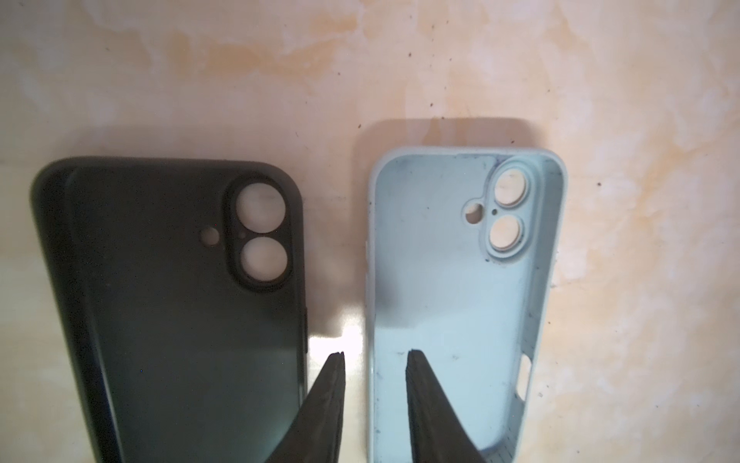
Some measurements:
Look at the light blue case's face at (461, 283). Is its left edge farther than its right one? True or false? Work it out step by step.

Normal (right, down, forward): x=0.15, y=0.26, z=-0.95
Result: False

